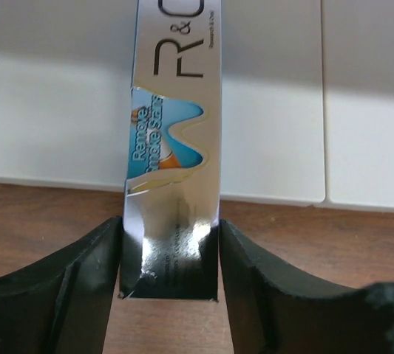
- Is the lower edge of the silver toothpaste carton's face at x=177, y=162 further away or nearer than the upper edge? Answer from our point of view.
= Nearer.
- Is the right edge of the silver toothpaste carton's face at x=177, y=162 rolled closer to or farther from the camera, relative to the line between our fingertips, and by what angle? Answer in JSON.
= {"direction": "farther", "degrees": 1}
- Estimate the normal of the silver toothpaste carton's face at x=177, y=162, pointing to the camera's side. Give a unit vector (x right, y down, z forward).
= (0.07, -0.18, -0.98)
